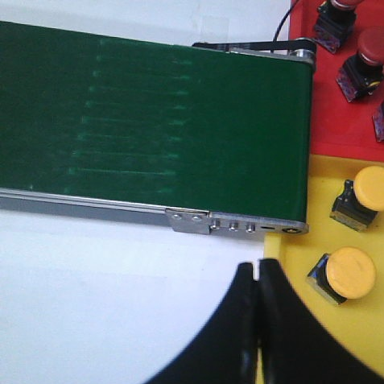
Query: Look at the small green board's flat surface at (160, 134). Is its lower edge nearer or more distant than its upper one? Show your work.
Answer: Normal (right, down, forward): (-0.05, -0.29, -0.95)
Result: Nearer.
